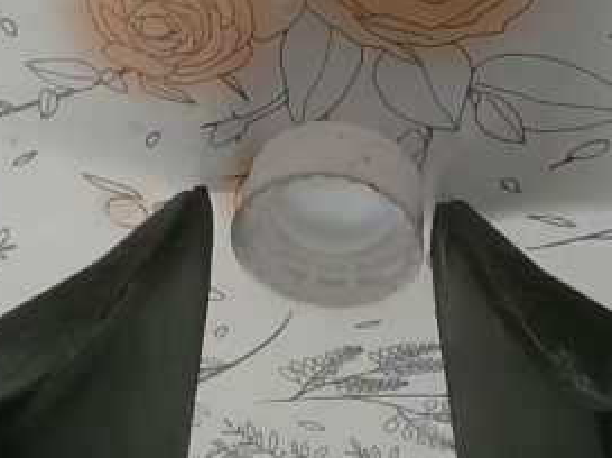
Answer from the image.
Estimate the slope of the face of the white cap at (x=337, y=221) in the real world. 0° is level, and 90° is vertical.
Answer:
10°
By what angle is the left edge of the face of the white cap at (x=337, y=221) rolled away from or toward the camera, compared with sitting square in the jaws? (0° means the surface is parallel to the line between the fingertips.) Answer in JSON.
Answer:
{"direction": "away", "degrees": 2}
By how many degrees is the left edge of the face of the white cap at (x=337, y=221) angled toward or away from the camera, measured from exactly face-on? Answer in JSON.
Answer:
{"direction": "away", "degrees": 3}
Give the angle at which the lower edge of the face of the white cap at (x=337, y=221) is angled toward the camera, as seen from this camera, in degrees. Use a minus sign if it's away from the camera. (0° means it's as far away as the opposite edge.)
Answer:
-34
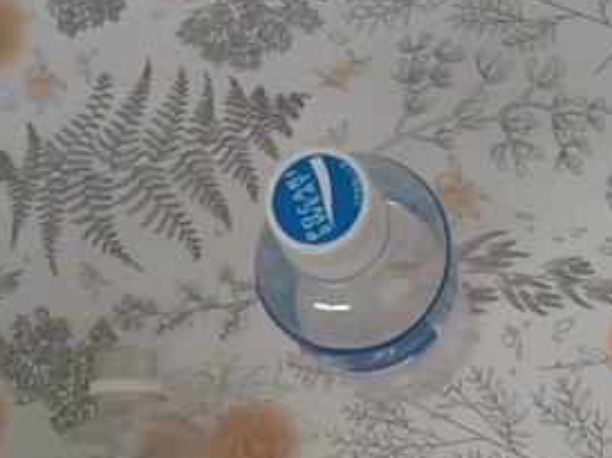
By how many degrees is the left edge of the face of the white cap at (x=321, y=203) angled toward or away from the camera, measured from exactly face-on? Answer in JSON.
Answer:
{"direction": "away", "degrees": 13}
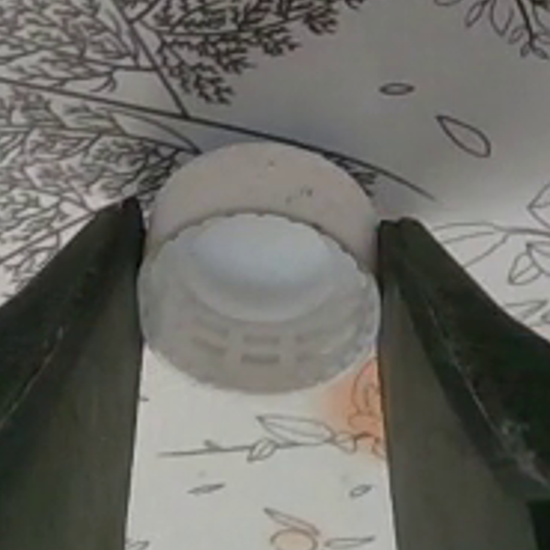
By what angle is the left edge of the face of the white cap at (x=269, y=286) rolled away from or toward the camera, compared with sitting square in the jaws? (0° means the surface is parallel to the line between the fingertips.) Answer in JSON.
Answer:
{"direction": "toward", "degrees": 1}
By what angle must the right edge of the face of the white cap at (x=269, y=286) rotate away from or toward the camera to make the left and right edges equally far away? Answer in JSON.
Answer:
{"turn": "none", "degrees": 0}
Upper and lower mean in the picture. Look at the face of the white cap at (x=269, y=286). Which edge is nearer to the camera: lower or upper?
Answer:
upper
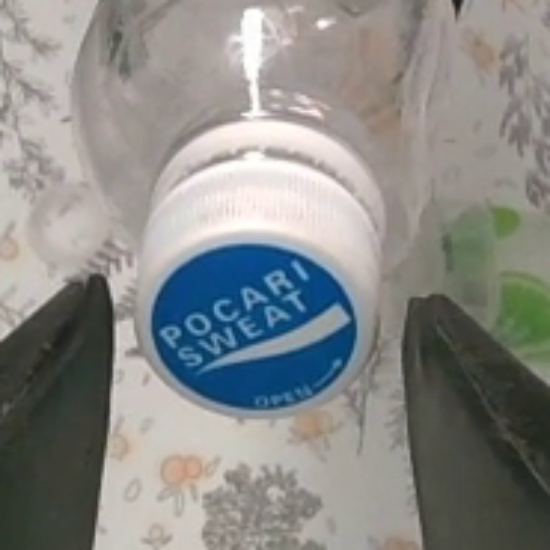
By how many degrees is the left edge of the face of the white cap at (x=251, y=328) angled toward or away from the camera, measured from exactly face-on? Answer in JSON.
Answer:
{"direction": "away", "degrees": 3}
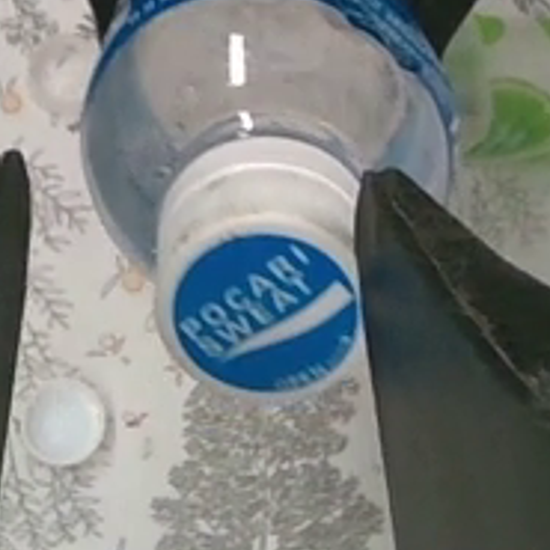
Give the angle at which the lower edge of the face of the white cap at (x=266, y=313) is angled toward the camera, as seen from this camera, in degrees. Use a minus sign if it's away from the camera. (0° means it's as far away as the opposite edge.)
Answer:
-31
